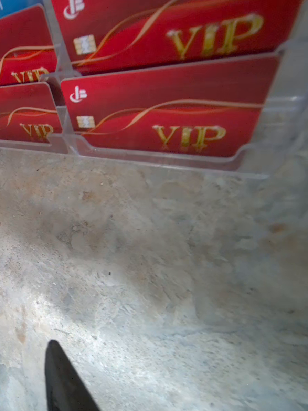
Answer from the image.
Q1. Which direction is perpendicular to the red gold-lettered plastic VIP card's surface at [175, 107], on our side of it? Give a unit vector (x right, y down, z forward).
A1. (-0.28, 0.79, -0.55)

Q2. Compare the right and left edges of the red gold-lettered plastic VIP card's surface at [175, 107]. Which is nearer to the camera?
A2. right

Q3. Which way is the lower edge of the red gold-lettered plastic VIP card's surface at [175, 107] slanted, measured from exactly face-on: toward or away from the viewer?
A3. away

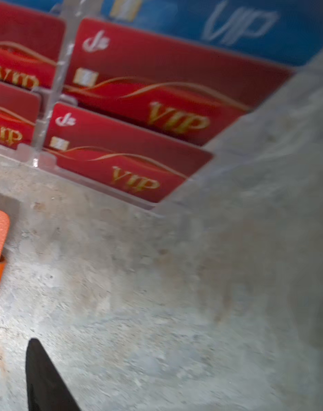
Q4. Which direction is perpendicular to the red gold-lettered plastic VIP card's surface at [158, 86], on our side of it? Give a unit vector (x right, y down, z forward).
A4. (-0.12, 0.83, -0.54)

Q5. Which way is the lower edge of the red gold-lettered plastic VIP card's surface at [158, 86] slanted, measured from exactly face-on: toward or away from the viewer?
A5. away

